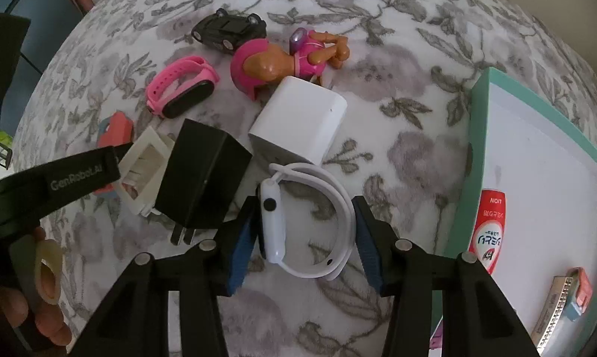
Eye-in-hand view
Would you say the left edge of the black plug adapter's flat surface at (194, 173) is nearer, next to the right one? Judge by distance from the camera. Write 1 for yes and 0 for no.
0

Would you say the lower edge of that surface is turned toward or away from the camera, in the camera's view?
toward

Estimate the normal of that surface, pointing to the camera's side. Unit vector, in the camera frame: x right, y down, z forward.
(-0.10, -0.12, -0.99)

